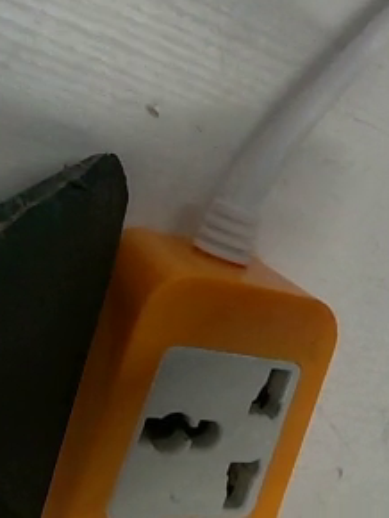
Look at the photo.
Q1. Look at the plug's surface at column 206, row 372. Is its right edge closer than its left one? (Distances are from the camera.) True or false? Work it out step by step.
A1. Normal (right, down, forward): x=0.45, y=0.31, z=-0.84
Result: False.

